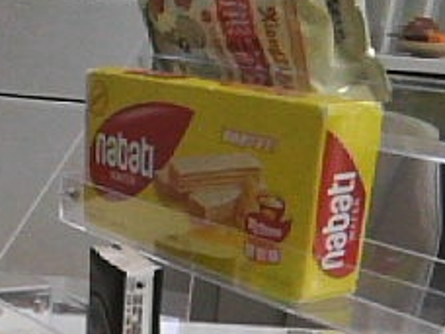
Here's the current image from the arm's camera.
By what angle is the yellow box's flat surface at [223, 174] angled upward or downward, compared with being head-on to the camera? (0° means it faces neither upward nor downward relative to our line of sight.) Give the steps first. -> Normal (right, down, forward): (-0.75, 0.04, -0.66)
Result: downward by 4°
